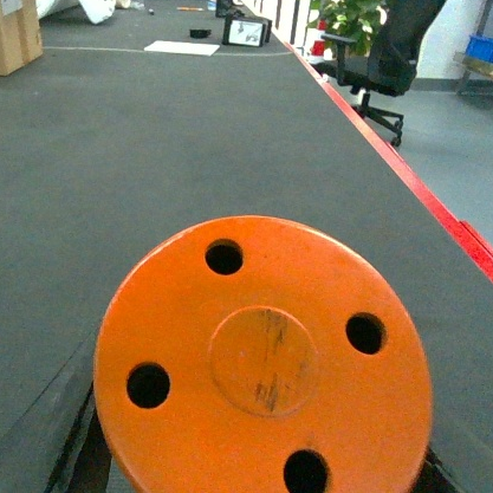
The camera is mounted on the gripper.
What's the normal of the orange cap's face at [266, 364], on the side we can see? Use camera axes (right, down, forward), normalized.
x=0.12, y=-0.18, z=-0.98
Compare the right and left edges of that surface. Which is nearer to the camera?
left
